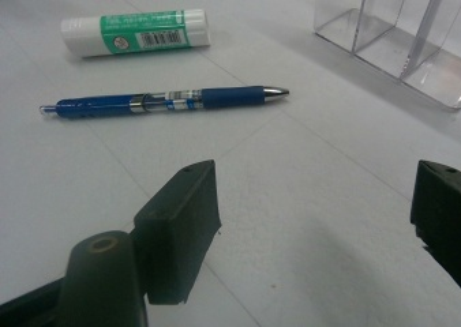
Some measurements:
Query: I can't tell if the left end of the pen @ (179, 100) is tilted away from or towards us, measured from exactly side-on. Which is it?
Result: away from us
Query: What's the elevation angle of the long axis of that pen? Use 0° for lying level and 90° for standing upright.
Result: 0°
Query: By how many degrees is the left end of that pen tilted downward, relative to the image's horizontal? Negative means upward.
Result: 4
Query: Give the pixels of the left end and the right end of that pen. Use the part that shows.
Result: (40, 110) and (288, 93)
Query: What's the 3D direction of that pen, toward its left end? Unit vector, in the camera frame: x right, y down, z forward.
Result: [-0.99, 0.09, 0.10]
